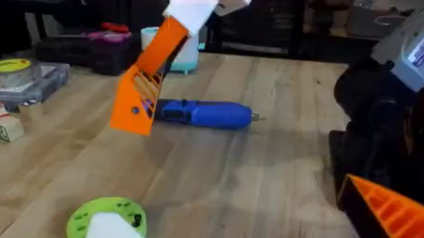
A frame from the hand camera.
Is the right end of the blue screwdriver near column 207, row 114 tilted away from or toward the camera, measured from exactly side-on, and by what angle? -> 8 deg toward
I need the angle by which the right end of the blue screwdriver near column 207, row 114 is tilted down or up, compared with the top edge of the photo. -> 5 deg down
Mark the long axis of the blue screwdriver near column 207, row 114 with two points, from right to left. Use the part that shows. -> column 260, row 118 and column 155, row 110
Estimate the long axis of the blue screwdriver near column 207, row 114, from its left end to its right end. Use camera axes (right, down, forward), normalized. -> [0.99, 0.09, -0.12]
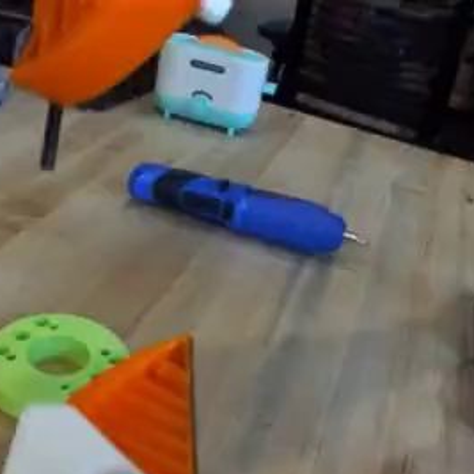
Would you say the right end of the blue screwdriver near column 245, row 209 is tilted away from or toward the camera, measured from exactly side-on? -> toward
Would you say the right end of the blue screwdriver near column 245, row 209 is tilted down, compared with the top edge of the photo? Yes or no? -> yes
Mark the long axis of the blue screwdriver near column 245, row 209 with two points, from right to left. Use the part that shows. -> column 362, row 244 and column 130, row 175
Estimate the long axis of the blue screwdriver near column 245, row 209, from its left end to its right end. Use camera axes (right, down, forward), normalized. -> [0.94, 0.29, -0.16]
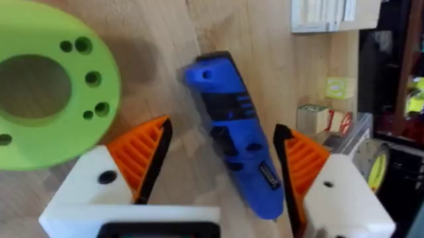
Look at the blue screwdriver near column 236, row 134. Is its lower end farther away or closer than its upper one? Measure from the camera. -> farther away
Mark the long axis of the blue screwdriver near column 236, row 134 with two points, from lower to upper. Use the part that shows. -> column 273, row 219 and column 201, row 55
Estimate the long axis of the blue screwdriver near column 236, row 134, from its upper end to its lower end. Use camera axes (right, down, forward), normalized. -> [0.38, 0.80, 0.46]
